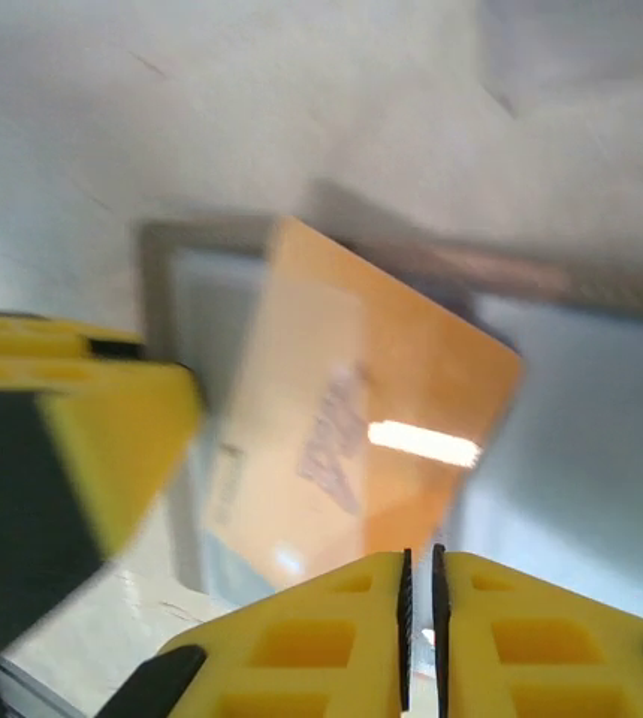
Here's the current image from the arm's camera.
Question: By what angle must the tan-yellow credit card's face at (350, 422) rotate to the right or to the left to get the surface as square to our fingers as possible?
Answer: Turn it right by 25°.

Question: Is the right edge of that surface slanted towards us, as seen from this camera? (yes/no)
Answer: Yes.

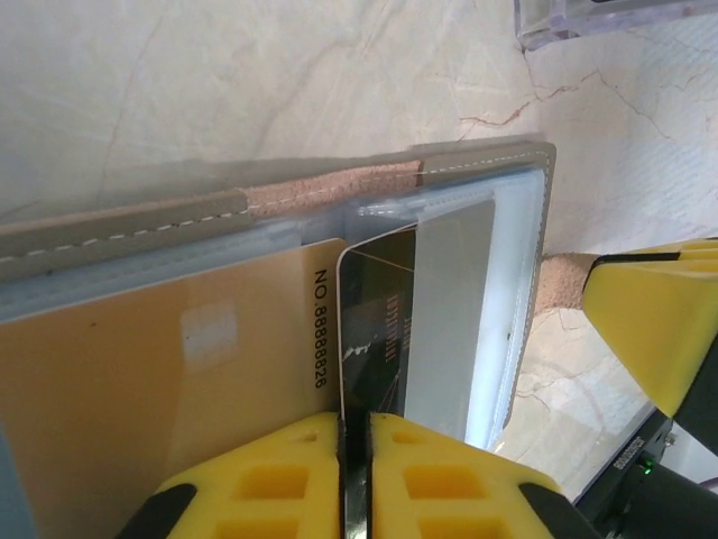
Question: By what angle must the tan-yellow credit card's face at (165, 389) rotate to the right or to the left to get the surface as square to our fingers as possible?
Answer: Turn it left by 38°.

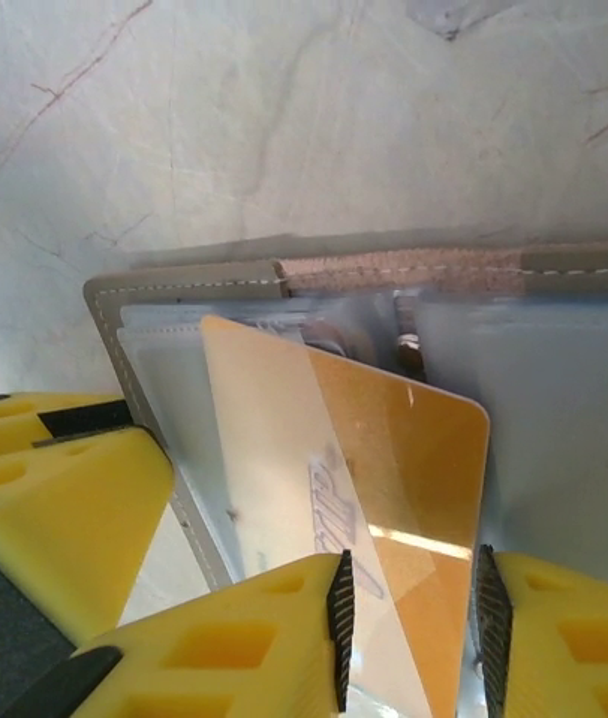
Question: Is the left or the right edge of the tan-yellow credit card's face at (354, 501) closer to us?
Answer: Right.

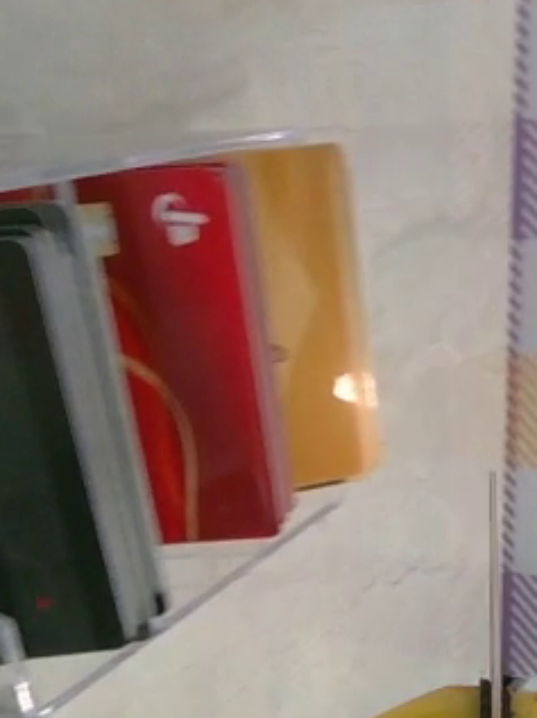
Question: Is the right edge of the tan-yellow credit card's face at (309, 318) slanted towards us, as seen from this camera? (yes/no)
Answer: No.

